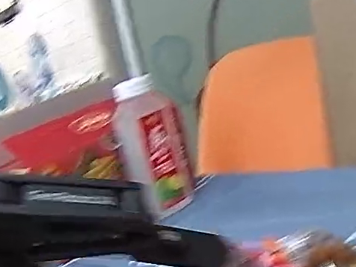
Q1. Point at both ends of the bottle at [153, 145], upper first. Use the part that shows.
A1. [132, 78] and [176, 211]

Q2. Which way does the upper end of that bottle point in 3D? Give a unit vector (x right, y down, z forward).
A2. x=-0.32, y=-0.94, z=-0.11

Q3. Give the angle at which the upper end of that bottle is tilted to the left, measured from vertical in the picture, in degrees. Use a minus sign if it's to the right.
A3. 19

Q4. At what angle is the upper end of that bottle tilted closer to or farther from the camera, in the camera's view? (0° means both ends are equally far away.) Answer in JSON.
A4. {"direction": "closer", "degrees": 7}

